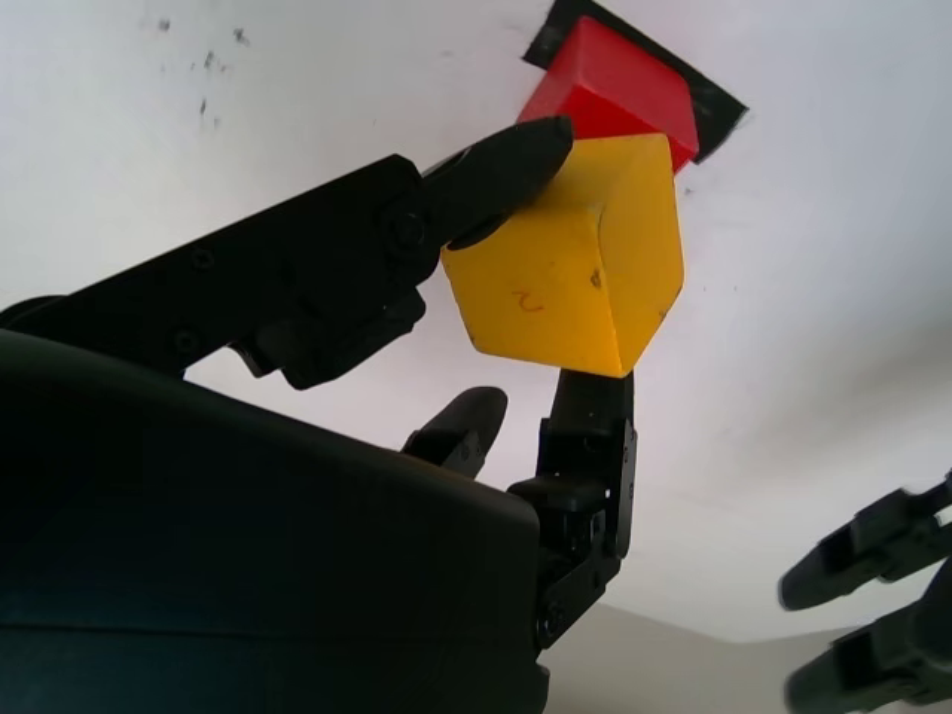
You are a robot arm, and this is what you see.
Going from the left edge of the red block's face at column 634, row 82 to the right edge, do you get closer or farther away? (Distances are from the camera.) farther away
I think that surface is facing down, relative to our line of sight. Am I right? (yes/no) no
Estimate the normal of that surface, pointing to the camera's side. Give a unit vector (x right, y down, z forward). x=0.44, y=-0.48, z=-0.76
